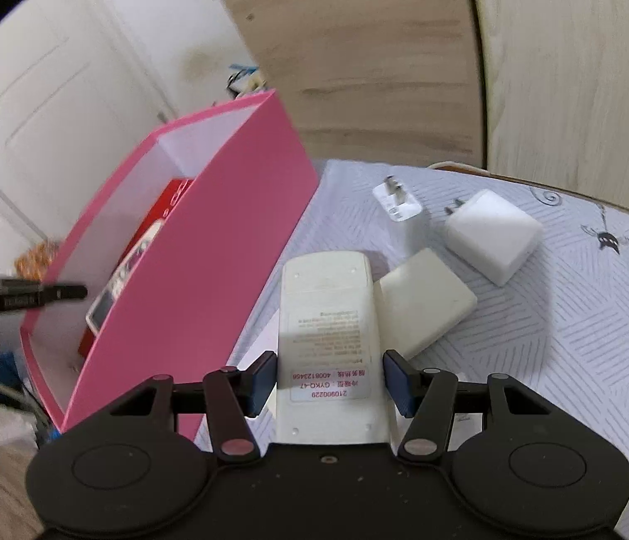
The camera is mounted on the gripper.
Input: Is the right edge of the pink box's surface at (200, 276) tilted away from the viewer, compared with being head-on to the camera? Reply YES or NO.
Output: YES
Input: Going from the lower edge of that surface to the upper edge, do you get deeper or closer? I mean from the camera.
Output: closer
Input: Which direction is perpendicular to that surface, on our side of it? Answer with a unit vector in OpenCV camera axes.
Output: x=0.85, y=0.13, z=-0.51
